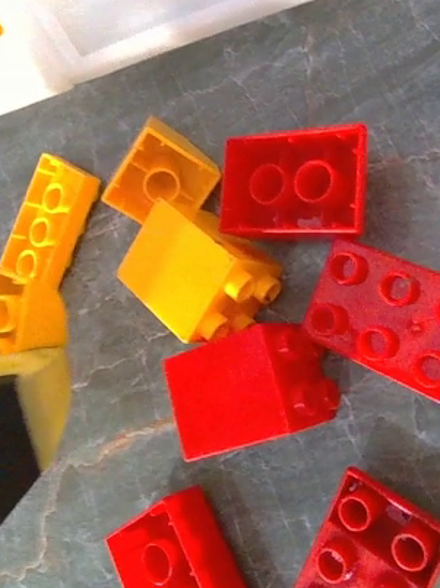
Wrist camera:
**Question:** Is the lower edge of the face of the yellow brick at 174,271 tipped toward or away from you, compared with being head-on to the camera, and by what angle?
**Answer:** Toward by 6°.

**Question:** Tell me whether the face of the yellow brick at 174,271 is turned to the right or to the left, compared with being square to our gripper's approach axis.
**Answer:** Left.

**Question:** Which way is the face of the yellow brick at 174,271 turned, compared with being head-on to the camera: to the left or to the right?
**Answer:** Left.

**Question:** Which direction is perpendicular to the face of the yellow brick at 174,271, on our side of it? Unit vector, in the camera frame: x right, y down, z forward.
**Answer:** (-0.56, -0.05, -0.83)

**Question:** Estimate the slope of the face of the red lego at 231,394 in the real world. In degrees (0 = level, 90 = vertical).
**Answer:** 1°.

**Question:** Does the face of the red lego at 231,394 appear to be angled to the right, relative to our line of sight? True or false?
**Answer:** False.

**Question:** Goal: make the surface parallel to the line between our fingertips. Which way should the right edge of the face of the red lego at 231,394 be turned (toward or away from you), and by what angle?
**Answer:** Turn it away from me by 31°.

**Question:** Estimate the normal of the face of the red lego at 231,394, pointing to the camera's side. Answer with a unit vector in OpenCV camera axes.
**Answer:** (-0.55, -0.05, -0.83)

